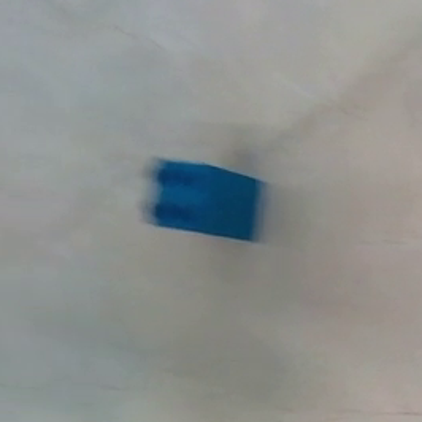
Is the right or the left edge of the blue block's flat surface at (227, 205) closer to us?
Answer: left
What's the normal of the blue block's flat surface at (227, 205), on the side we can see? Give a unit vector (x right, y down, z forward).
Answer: x=0.70, y=0.11, z=-0.70
